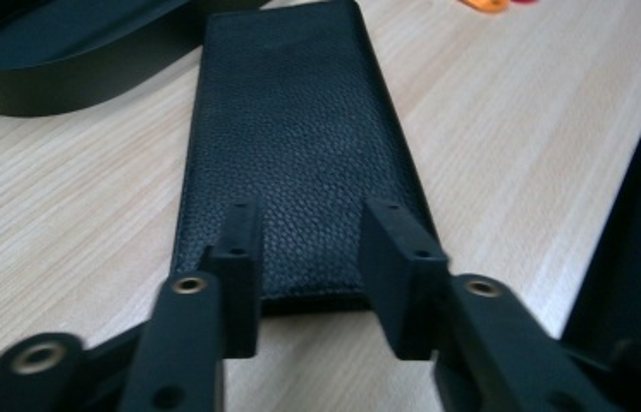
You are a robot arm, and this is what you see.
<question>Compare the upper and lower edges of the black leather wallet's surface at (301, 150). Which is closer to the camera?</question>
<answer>Lower</answer>
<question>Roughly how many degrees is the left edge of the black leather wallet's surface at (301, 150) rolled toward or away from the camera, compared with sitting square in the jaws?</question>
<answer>4° away</answer>
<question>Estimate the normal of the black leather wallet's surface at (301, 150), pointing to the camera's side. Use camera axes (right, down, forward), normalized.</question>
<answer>(0.03, -0.56, -0.83)</answer>
